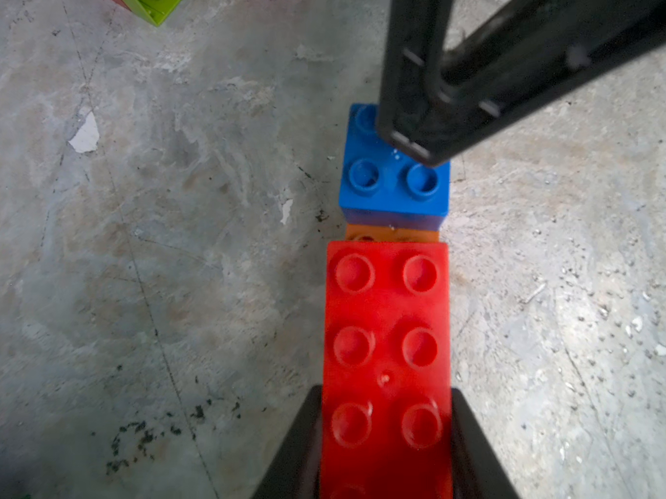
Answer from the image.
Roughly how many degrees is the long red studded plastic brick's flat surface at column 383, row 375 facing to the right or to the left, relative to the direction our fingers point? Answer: 0 deg
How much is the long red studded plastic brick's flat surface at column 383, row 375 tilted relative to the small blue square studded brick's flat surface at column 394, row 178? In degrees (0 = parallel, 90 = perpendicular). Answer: 4 deg
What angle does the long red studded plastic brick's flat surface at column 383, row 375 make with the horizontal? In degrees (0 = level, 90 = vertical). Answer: 4 deg
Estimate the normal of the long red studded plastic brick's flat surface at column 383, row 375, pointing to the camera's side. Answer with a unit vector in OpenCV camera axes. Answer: (-0.14, -0.11, -0.98)
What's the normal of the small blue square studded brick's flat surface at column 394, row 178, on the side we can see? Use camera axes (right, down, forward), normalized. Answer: (-0.21, -0.07, -0.98)
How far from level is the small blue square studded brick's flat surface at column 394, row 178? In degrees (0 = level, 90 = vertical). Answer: 5 deg
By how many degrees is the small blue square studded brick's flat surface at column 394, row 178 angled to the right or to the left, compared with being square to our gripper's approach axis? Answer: Left by 4 deg
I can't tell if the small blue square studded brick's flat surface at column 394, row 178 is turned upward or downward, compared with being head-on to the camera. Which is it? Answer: Up
